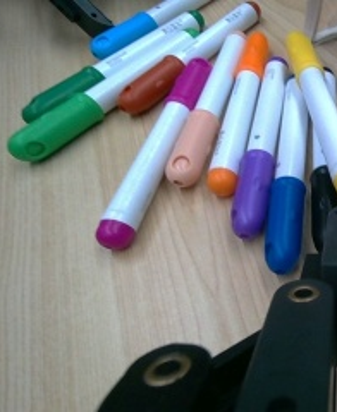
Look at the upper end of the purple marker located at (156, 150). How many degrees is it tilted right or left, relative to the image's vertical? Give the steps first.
Ends: upper (202, 58); lower (107, 247)
Result: Right by 27°.
